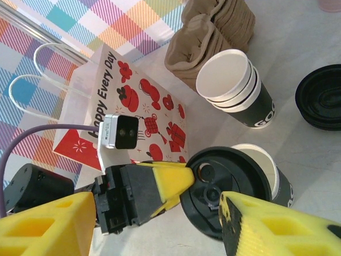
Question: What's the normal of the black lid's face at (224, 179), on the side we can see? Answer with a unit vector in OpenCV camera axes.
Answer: (-0.55, -0.13, -0.83)

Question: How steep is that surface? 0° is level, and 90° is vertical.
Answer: 19°

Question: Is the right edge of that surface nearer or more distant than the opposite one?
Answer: nearer

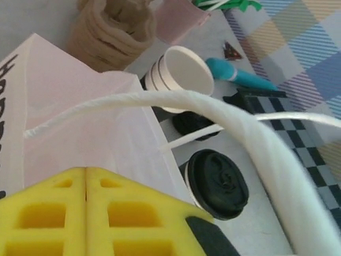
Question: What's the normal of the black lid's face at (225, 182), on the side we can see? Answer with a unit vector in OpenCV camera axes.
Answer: (0.60, -0.41, -0.69)

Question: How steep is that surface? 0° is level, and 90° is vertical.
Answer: 1°

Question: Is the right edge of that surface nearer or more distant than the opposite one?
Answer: more distant

